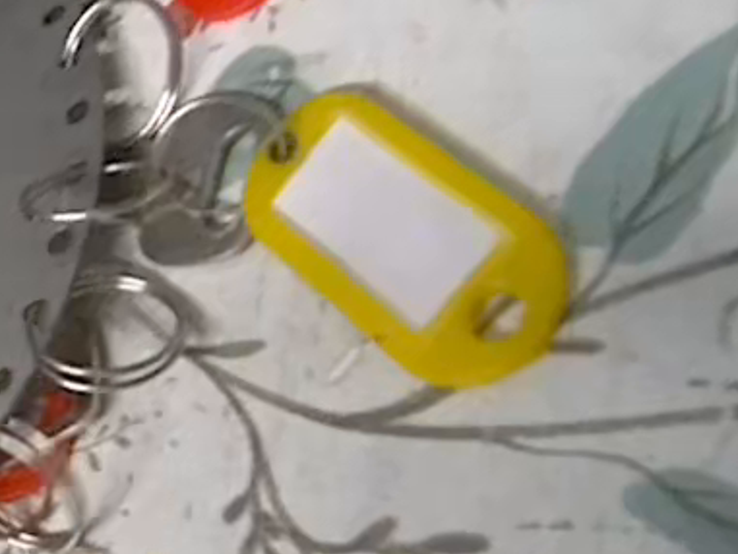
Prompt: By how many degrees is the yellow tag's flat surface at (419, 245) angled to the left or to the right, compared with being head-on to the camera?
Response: Left by 28°.

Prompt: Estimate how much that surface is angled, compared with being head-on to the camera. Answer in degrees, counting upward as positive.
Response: 19

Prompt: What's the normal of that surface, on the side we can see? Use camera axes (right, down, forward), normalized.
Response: (-0.48, -0.28, -0.83)

